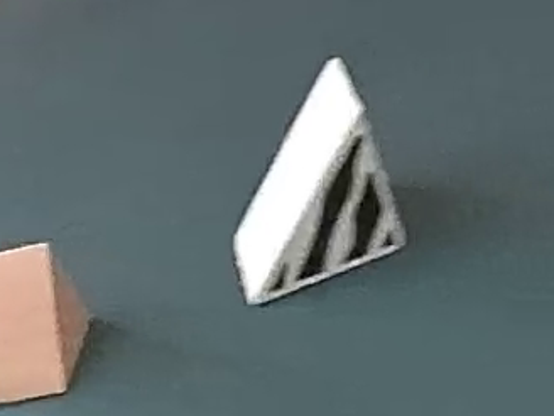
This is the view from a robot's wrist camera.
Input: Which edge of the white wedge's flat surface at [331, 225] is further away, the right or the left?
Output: right
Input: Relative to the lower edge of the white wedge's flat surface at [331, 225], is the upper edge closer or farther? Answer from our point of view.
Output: closer
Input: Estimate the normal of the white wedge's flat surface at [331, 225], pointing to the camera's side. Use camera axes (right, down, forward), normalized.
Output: (0.17, 0.54, -0.83)
